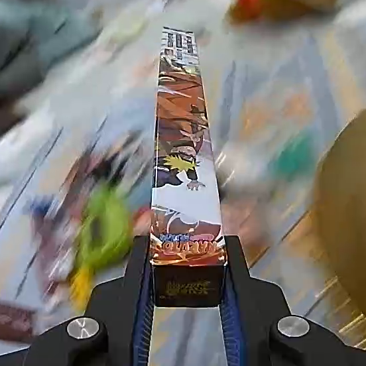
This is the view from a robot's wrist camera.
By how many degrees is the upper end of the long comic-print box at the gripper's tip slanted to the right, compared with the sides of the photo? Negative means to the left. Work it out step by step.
Ends: upper (177, 26); lower (188, 308)
Result: -2
